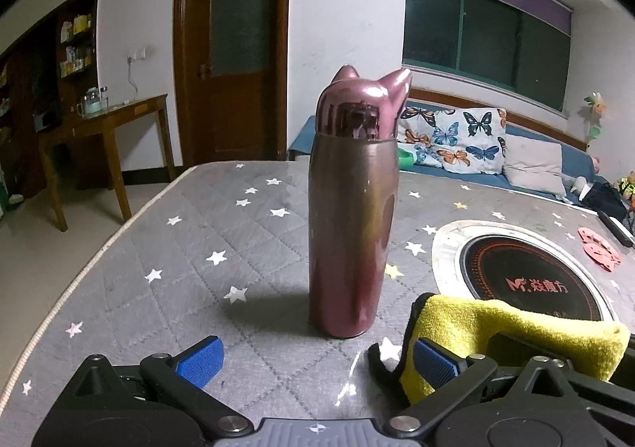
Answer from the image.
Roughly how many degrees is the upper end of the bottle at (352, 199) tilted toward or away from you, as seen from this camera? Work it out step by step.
Ends: upper (361, 62); lower (338, 337)
Axis, lower to upper (right, down, forward): [0.03, -0.90, -0.43]
Result: toward me by 26 deg
